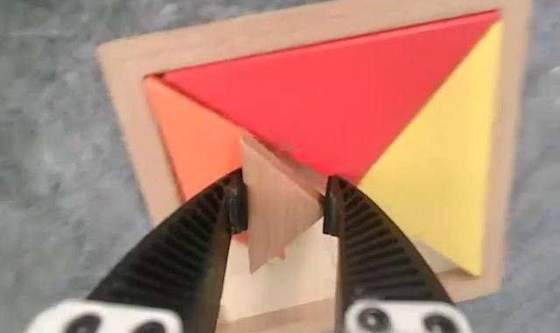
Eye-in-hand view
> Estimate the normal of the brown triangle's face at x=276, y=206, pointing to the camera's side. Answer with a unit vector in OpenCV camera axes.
x=-0.24, y=0.46, z=-0.85
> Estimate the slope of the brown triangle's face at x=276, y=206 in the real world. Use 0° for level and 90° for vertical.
24°
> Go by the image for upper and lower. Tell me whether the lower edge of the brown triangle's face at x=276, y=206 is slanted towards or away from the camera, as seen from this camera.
away
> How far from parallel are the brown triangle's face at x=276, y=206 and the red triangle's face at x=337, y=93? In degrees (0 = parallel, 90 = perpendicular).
24°
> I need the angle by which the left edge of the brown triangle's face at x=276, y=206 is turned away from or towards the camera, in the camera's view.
17° away
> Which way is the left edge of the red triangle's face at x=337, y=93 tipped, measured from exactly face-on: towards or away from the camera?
towards
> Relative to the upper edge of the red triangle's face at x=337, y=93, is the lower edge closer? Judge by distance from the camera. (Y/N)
N
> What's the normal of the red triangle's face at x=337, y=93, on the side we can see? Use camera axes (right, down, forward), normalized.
x=0.17, y=0.47, z=-0.87
